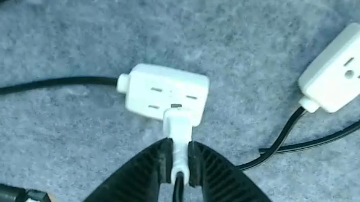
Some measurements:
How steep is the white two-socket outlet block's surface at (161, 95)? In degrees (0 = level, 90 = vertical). 3 deg
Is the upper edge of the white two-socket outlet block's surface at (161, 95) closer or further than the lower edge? closer
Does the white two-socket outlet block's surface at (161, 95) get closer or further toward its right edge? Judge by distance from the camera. closer
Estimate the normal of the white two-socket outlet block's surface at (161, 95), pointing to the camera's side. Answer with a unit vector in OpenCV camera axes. x=-0.16, y=0.41, z=-0.90
